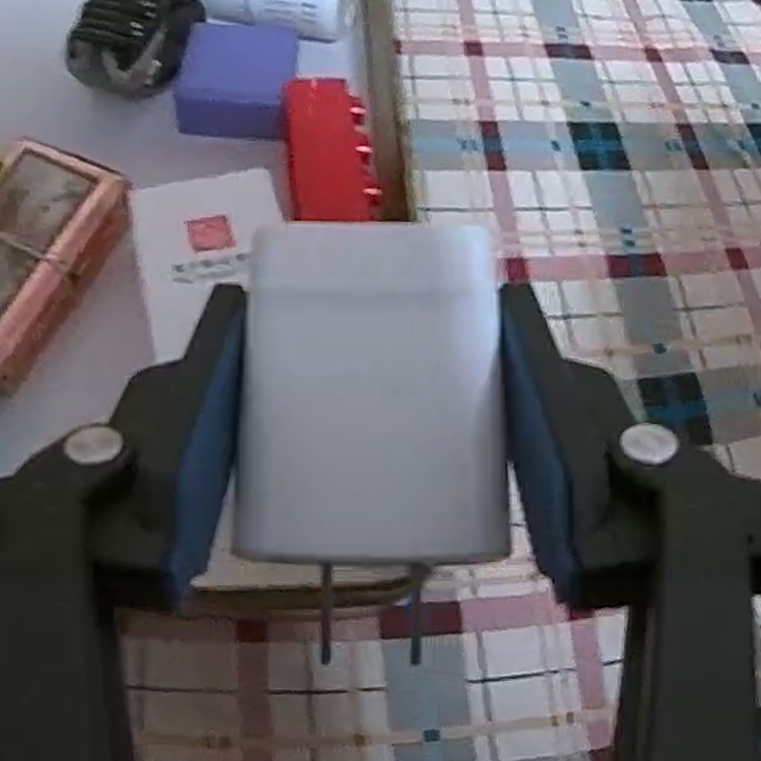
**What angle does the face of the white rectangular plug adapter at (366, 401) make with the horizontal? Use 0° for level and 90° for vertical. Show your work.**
Normal (right, down, forward): x=0.02, y=-0.26, z=-0.96
Up: x=0.07, y=-0.42, z=-0.90
Result: 10 degrees

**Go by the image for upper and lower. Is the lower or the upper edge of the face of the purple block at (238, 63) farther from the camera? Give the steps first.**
Normal (right, down, forward): x=0.12, y=-0.38, z=-0.92
Result: the upper edge

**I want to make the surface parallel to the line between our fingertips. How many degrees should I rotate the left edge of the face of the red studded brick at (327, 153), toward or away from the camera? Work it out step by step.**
Normal (right, down, forward): x=0.09, y=-0.40, z=-0.91
Line between the fingertips: x=1.00, y=0.00, z=0.03
Result: turn it away from the camera by 4 degrees

